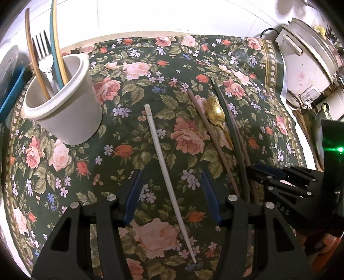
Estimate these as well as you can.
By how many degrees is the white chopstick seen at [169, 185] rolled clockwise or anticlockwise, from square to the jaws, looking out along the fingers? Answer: anticlockwise by 20 degrees
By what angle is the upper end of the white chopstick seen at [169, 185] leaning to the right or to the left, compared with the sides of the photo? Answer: left by 17 degrees
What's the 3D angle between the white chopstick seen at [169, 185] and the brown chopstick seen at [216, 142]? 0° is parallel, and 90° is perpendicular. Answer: 5 degrees
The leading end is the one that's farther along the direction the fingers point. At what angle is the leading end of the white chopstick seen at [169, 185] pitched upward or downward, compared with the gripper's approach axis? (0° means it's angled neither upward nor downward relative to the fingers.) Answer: up by 55 degrees
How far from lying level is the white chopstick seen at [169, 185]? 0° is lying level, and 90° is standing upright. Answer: 0 degrees
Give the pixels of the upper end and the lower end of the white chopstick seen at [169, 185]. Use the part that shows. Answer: [146, 104] and [195, 262]
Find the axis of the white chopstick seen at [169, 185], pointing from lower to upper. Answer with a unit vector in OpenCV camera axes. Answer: (-0.29, -0.90, 0.31)
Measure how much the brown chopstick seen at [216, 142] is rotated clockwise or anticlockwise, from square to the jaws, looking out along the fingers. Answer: anticlockwise by 25 degrees
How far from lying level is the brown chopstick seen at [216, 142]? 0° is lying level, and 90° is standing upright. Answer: 1 degree
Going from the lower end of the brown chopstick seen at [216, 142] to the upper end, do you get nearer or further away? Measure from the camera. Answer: further away
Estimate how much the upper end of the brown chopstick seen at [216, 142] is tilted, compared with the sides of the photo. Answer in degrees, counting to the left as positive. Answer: 25
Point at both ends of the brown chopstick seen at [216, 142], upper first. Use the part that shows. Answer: [188, 89] and [239, 197]
